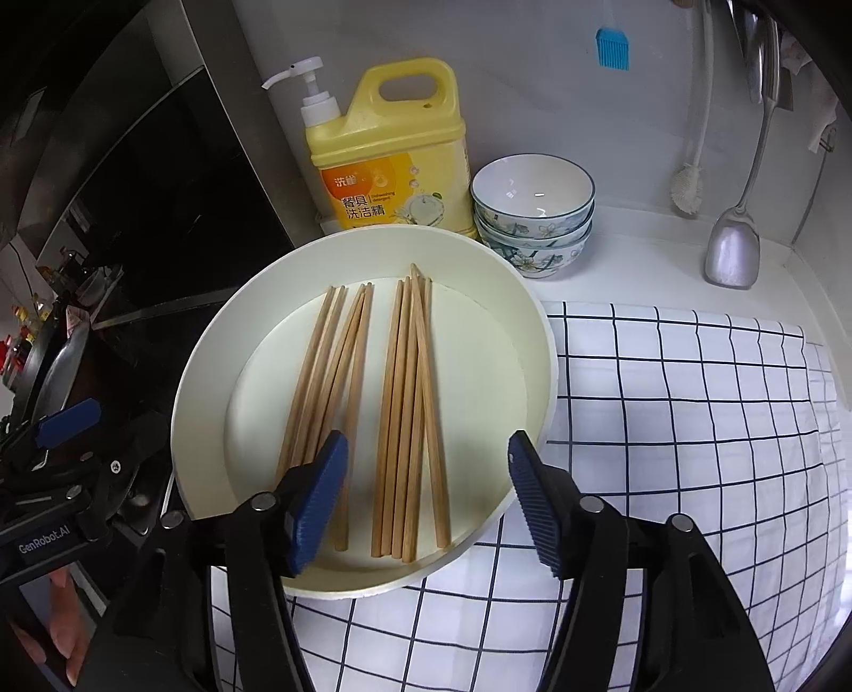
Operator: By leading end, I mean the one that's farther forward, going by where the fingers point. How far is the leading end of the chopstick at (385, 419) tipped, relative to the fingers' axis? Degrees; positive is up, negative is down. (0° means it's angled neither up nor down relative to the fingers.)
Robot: 43
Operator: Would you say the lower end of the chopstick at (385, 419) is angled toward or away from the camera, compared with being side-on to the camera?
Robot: Toward the camera
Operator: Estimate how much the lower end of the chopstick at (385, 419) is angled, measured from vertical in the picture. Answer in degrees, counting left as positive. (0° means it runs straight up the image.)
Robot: 5
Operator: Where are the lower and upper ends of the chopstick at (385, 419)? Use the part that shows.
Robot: (375, 557) and (399, 280)
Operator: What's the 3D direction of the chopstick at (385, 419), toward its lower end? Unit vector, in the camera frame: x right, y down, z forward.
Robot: x=-0.03, y=0.82, z=-0.57
